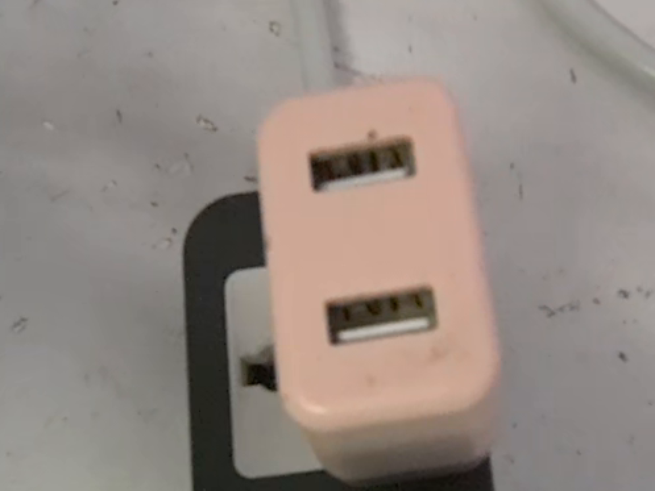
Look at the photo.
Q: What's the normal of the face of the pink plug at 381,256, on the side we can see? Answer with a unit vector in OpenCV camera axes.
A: (-0.15, -0.38, -0.91)
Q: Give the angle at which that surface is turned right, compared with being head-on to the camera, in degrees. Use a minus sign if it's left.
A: -6
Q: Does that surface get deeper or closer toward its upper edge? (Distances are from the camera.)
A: deeper
